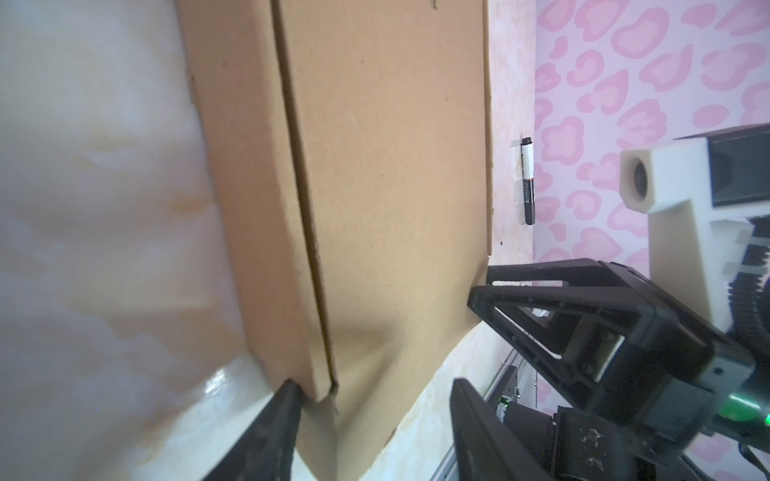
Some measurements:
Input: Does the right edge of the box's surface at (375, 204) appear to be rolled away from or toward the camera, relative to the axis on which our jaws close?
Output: Away
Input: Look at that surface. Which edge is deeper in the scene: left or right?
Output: Right
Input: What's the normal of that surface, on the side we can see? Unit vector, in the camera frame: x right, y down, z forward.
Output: x=0.78, y=0.07, z=-0.63
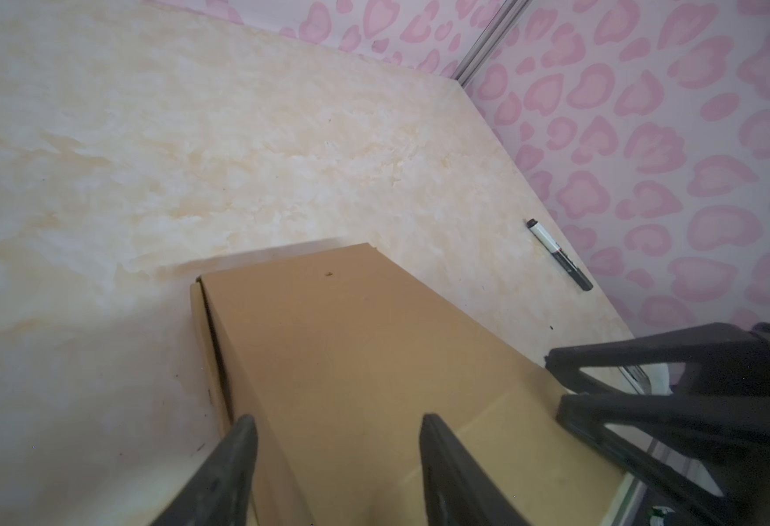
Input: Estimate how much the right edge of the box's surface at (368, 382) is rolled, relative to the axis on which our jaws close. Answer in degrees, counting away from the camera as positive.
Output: 7
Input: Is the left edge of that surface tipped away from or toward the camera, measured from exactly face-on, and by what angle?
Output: Toward by 14 deg
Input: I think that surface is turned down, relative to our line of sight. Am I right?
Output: No
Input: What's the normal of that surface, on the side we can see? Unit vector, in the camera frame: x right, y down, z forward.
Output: x=0.19, y=-0.88, z=-0.43
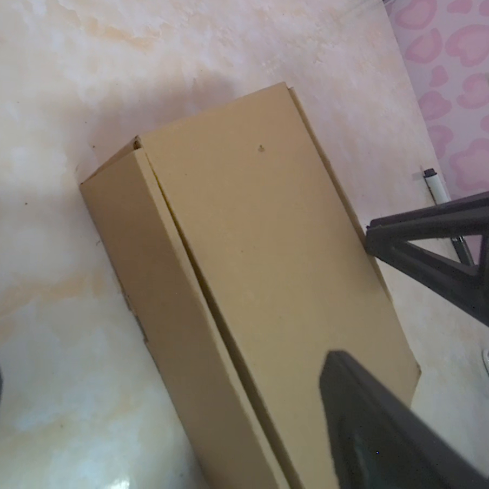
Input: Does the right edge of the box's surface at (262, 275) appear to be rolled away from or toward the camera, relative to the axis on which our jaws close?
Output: Away
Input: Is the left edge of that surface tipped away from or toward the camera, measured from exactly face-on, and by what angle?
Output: Toward by 53 deg
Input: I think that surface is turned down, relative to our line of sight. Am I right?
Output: No
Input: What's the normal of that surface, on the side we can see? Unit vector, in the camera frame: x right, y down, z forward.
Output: x=0.76, y=-0.20, z=-0.61
